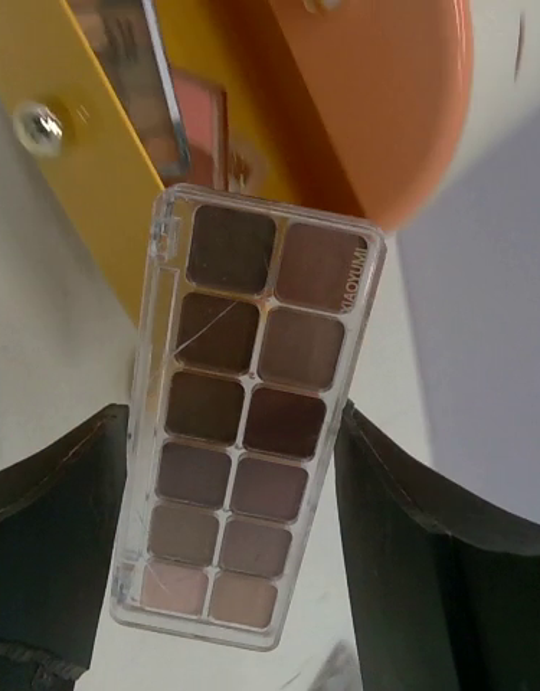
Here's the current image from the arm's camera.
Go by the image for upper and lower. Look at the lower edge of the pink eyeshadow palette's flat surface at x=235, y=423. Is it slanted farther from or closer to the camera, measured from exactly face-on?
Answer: farther
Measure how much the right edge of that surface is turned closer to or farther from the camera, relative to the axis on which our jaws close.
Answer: 3 degrees closer
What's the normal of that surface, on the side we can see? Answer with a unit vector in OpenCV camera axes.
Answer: [-0.04, 0.31, -0.95]
